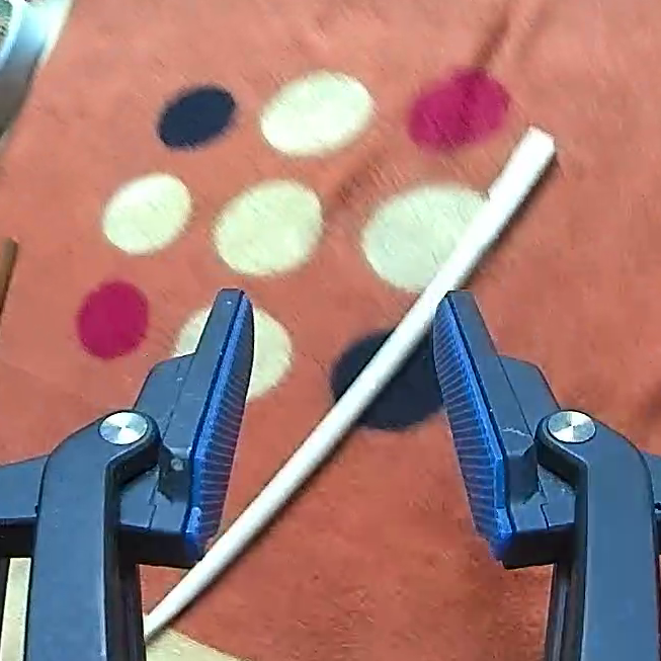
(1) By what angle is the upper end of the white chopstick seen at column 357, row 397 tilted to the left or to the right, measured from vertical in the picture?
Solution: 39° right
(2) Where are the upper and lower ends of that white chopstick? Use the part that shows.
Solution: column 548, row 135 and column 143, row 635
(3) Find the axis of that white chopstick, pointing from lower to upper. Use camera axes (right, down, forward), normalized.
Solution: x=0.61, y=-0.79, z=-0.05
